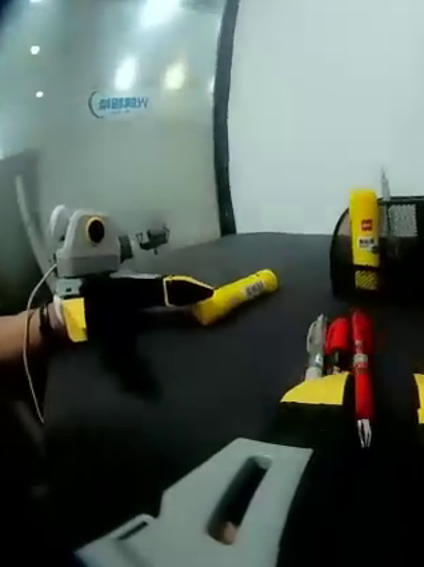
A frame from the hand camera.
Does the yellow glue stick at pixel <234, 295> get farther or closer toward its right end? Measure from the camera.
farther
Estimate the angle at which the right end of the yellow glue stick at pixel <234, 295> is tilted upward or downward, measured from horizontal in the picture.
28° up
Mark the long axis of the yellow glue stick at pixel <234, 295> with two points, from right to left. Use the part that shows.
<274, 274> and <194, 317>
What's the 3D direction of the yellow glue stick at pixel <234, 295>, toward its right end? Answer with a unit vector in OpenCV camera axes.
(0.81, -0.36, 0.46)
